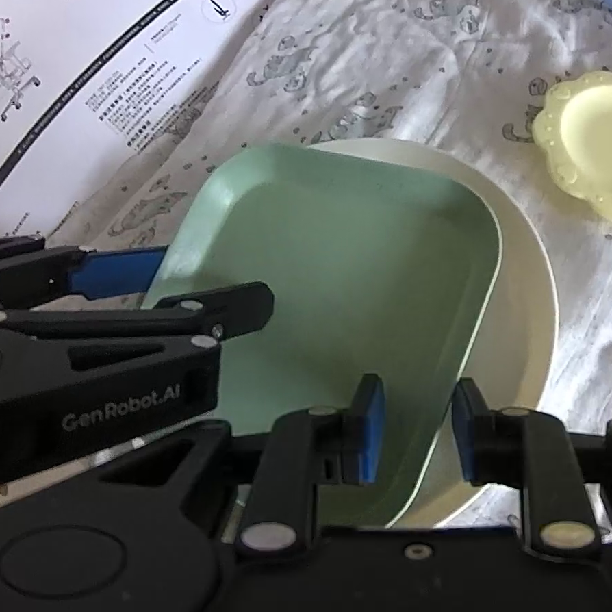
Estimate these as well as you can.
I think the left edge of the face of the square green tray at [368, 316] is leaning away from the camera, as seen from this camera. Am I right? Yes
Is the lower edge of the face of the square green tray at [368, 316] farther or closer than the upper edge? Closer
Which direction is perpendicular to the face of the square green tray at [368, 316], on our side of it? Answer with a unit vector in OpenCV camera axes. [-0.45, -0.38, -0.81]
